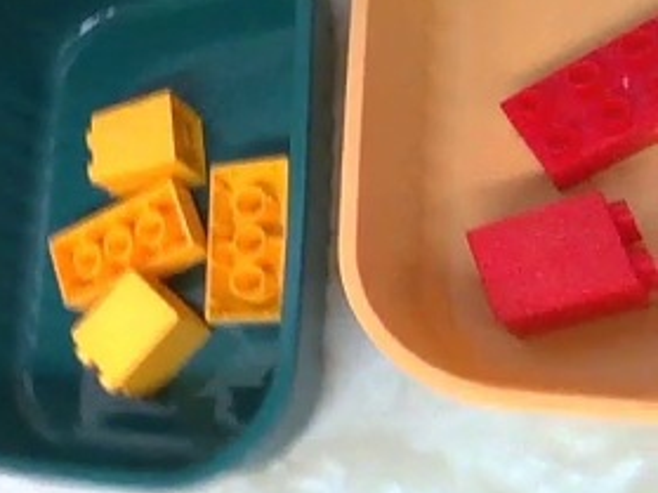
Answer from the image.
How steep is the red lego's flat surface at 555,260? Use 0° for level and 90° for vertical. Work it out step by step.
Normal (right, down, forward): [-0.34, -0.26, -0.91]
Up: [-0.31, -0.27, -0.91]
Result: 2°.

